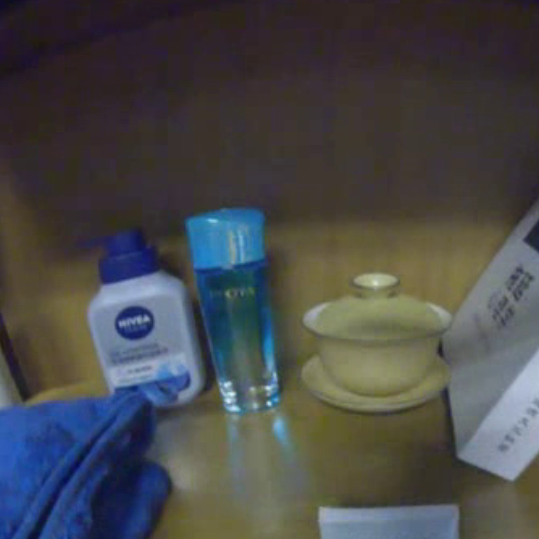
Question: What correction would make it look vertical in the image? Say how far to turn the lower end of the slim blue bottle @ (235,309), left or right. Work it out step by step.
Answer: Ends: lower (254,411); upper (221,209)
Result: Turn it left by 9 degrees.

